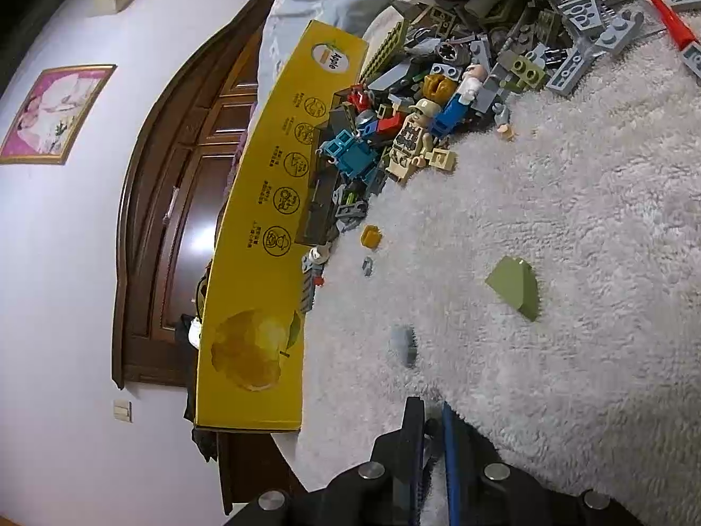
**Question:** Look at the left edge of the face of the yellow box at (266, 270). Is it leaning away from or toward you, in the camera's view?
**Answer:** toward

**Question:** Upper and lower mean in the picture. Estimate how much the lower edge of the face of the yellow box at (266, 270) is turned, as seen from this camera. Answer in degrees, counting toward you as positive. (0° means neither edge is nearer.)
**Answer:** 12

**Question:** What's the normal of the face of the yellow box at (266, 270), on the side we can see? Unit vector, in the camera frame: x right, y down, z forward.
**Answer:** (0.51, -0.20, -0.83)

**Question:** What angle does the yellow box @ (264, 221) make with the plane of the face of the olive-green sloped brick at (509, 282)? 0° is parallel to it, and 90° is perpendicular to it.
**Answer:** 10°

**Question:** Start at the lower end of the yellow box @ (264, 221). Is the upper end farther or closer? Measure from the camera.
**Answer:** farther

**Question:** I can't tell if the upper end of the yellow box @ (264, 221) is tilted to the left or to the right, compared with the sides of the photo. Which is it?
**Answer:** right

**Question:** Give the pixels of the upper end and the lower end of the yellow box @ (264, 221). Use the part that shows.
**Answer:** (336, 25) and (243, 431)

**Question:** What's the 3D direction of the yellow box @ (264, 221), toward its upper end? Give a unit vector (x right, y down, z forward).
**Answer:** (0.10, -0.95, 0.30)

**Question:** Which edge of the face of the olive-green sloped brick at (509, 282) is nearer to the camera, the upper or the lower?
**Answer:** lower

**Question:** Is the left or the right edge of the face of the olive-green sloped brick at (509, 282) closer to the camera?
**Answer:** right

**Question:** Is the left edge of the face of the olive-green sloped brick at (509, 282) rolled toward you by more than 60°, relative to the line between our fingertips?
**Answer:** no

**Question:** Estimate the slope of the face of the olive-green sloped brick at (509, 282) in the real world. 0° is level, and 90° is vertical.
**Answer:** 12°

